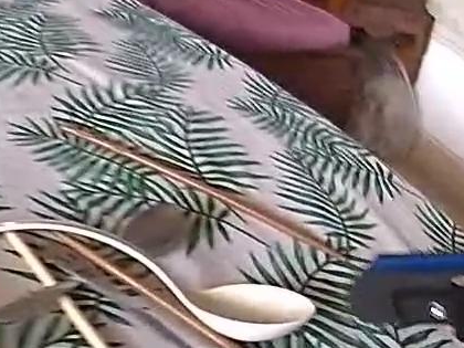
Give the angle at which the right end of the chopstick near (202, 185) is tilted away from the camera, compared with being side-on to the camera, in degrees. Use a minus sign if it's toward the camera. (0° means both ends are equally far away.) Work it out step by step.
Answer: Ends: right (341, 253); left (59, 125)
Axis, left to right (right, down, forward): [0.92, 0.39, -0.06]
Result: -6
